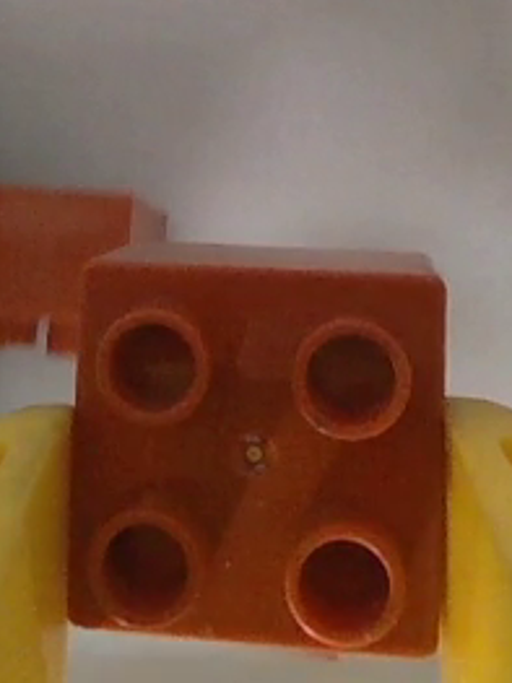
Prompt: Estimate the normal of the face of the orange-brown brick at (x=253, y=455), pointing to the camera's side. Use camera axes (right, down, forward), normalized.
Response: [-0.12, 0.18, -0.98]

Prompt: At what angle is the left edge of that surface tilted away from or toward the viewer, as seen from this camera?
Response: 7 degrees away

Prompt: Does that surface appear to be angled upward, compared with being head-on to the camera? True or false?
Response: false

